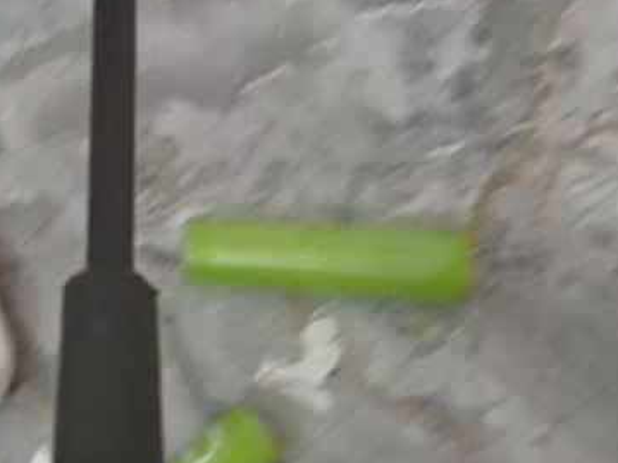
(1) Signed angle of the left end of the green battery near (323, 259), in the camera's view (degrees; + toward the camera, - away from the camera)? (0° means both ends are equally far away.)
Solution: -5
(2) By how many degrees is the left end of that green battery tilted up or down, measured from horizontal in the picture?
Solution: 3° up
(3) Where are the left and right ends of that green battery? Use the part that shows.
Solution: (182, 251) and (470, 267)
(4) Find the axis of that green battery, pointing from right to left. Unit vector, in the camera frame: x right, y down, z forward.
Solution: (-0.99, -0.06, 0.09)
